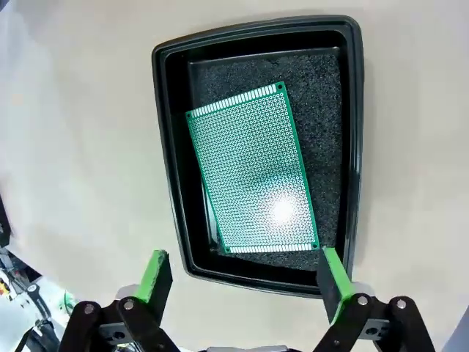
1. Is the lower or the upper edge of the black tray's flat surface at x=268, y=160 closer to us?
Upper.
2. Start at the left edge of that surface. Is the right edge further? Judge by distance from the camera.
No.
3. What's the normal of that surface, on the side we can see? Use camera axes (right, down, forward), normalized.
x=-0.38, y=0.26, z=-0.89
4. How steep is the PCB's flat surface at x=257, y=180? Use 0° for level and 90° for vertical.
1°.
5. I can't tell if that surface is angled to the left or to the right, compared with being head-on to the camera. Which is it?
Left.
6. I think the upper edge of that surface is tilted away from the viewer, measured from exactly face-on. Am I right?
No.
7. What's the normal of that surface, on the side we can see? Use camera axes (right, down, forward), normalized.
x=-0.40, y=0.27, z=-0.88
